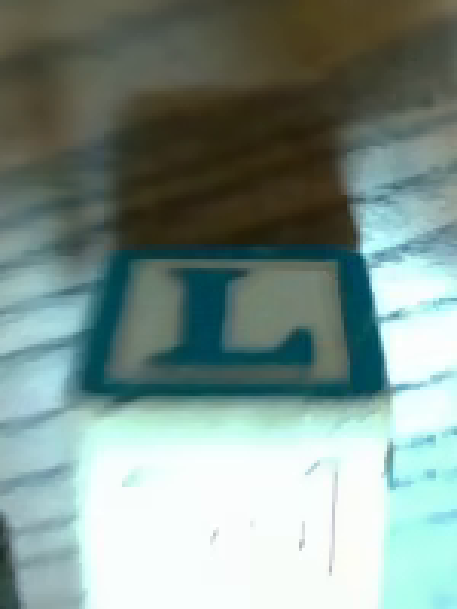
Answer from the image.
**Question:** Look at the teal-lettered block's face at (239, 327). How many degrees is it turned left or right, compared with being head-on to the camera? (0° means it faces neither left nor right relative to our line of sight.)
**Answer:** 3 degrees left

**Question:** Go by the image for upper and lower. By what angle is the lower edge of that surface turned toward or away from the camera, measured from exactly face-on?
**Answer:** 55 degrees toward

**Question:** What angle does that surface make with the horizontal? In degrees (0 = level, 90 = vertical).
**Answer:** 87 degrees

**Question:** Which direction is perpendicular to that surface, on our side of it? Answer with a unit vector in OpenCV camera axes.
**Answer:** [-0.04, -0.83, -0.55]

